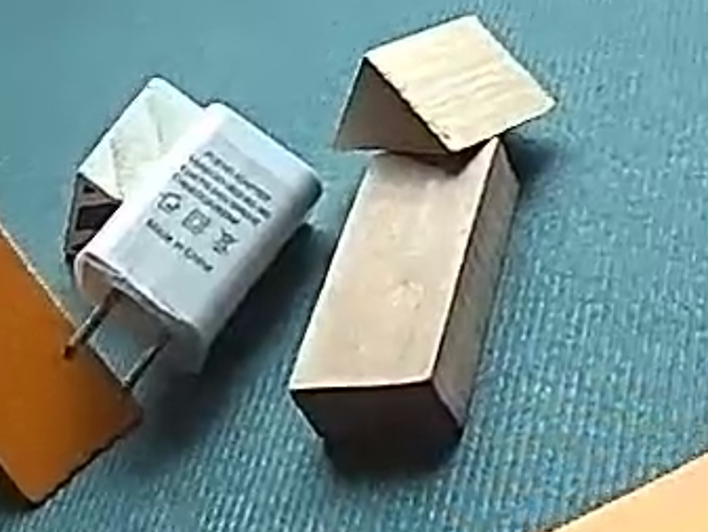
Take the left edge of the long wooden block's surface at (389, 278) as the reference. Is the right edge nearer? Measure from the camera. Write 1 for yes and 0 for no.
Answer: 1
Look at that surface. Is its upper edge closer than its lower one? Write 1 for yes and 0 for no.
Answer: 0
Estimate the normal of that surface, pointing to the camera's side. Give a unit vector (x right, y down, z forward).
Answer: x=-0.39, y=-0.68, z=-0.62
